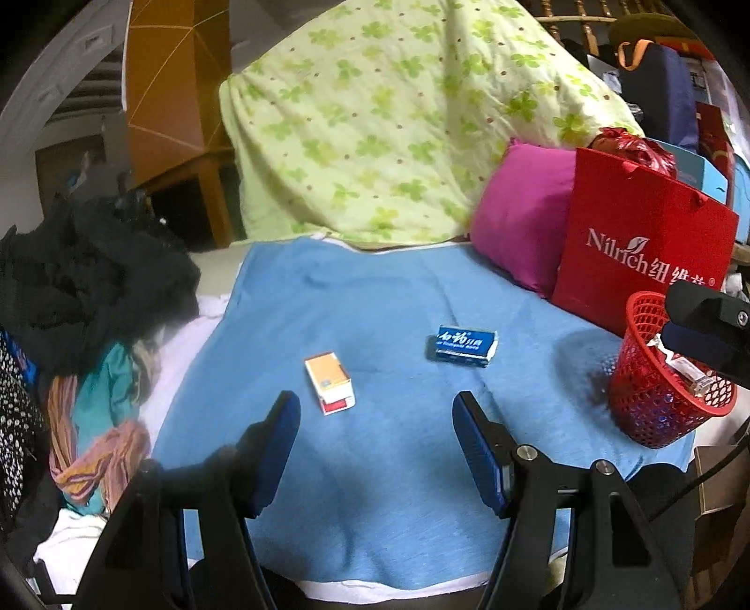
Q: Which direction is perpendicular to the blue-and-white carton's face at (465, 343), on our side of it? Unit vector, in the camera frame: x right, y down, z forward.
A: [-0.28, -0.72, -0.63]
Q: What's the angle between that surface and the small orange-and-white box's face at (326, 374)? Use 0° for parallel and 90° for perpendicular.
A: 16°
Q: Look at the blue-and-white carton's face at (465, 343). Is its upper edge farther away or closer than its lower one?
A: Farther away
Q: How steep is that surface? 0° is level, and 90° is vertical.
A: 13°
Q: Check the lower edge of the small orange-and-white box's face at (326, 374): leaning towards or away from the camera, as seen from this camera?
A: Towards the camera
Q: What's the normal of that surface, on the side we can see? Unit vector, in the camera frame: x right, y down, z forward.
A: [-0.12, -0.88, -0.46]
